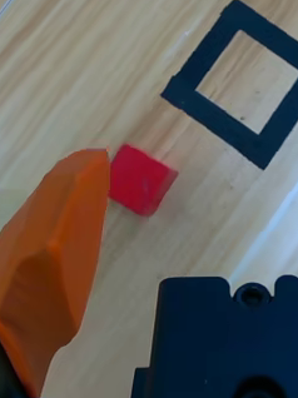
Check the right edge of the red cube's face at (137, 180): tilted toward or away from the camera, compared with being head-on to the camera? toward the camera
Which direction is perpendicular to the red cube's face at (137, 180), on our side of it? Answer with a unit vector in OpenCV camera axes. (-0.20, -0.02, -0.98)
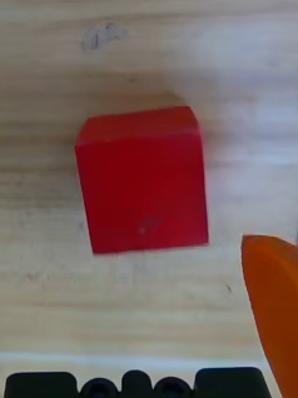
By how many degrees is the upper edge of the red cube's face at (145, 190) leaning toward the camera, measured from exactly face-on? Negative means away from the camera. 19
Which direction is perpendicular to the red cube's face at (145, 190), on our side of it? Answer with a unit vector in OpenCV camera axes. (0.02, 0.35, -0.94)
